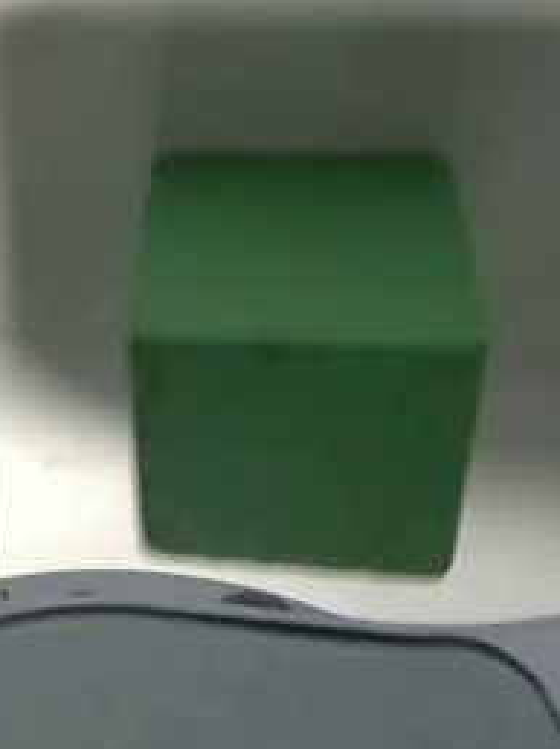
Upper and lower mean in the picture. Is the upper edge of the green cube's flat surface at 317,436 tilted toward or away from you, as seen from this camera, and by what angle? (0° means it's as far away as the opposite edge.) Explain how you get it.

Normal (right, down, forward): [0.03, 0.59, -0.81]
Result: 39° toward me.

